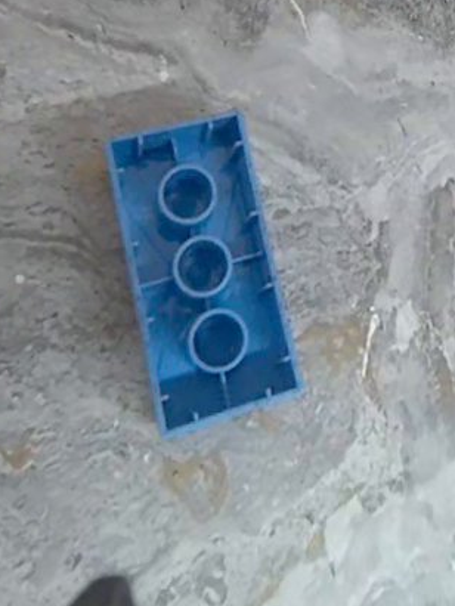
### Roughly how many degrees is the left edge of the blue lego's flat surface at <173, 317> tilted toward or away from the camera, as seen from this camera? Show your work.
Normal (right, down, forward): (-0.02, -0.04, -1.00)
Result: 4° away

